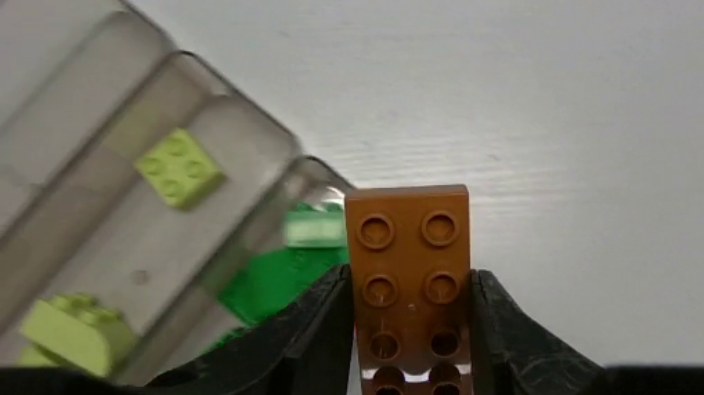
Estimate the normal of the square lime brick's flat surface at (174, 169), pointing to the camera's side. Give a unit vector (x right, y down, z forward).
[-0.07, -0.08, -0.99]
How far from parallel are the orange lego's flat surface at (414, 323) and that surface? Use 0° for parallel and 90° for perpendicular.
18°
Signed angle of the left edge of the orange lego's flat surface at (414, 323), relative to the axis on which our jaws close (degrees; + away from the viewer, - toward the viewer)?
-3
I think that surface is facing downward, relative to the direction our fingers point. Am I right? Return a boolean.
false
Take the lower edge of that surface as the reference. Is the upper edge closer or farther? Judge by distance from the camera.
closer
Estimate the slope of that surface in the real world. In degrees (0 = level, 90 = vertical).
20°
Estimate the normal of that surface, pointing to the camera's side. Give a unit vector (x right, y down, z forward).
[-0.11, 0.22, -0.97]
